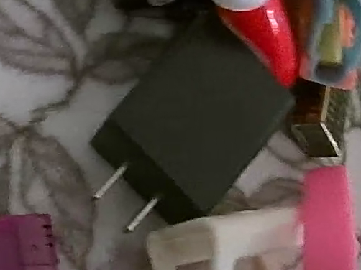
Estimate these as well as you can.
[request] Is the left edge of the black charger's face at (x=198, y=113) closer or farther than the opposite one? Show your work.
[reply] Normal (right, down, forward): x=0.37, y=-0.24, z=-0.90
Result: Closer.
